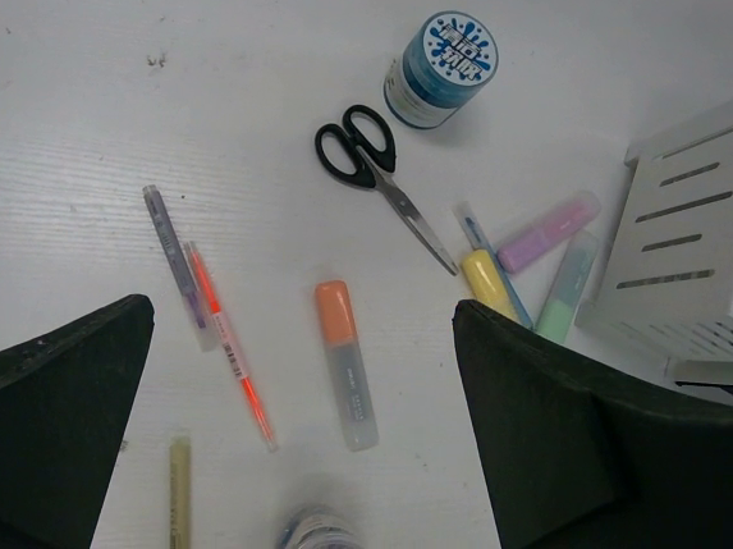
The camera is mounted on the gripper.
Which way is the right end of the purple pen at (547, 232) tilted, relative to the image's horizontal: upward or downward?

Upward

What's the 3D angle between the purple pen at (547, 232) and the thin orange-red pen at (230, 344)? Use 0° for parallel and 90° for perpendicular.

84°

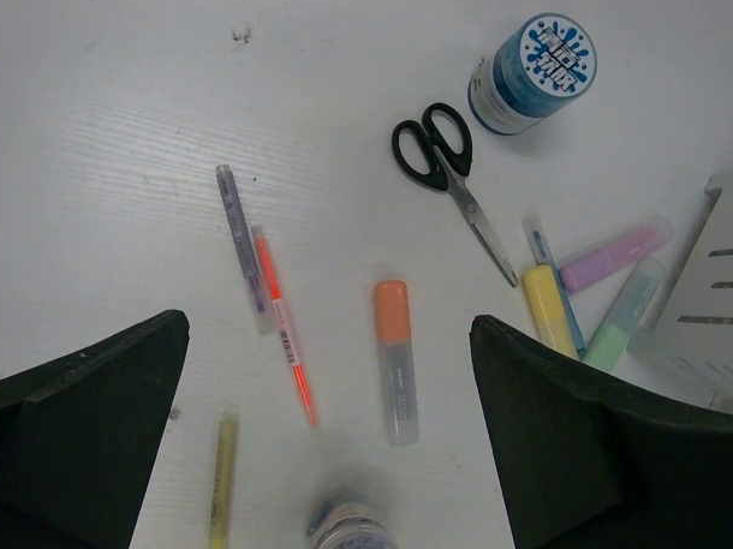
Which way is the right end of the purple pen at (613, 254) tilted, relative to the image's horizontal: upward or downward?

Upward

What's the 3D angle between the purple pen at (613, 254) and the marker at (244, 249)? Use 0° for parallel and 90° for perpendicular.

82°

